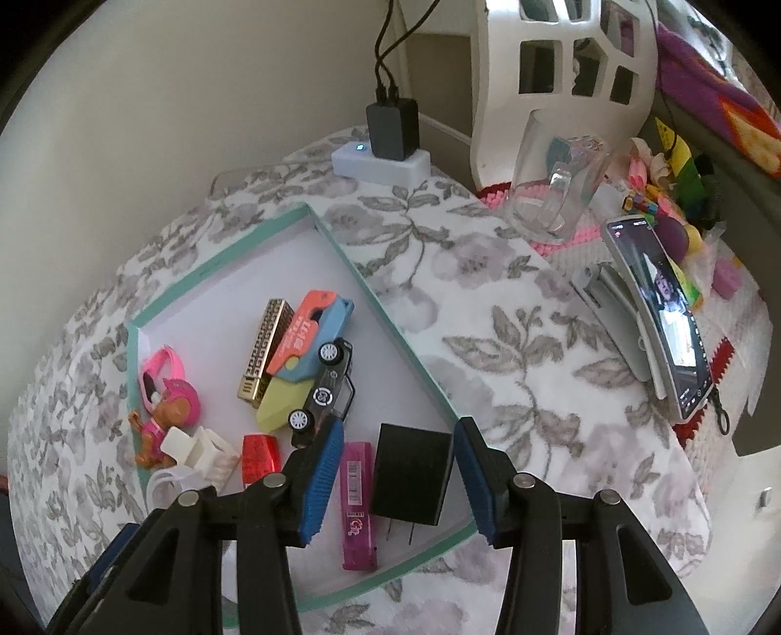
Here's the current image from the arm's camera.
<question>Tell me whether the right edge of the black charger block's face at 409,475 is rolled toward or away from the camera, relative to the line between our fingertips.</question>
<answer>toward</answer>
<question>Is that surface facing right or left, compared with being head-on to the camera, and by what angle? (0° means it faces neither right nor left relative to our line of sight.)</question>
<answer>6 degrees left</answer>
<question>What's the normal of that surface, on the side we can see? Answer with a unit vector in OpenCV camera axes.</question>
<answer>[-0.17, -0.43, -0.89]</answer>
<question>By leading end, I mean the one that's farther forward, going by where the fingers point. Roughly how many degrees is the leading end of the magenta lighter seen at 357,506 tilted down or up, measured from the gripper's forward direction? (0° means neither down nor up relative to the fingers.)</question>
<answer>49 degrees up</answer>
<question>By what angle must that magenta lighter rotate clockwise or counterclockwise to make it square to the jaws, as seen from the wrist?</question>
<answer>turn it 3 degrees clockwise</answer>
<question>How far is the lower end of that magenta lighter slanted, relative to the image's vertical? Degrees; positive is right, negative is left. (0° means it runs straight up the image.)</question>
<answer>1</answer>
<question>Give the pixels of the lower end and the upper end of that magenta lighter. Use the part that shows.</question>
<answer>359,570 and 356,441</answer>
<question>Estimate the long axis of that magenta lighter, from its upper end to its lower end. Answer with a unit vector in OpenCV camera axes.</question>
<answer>[0.02, 0.86, -0.52]</answer>
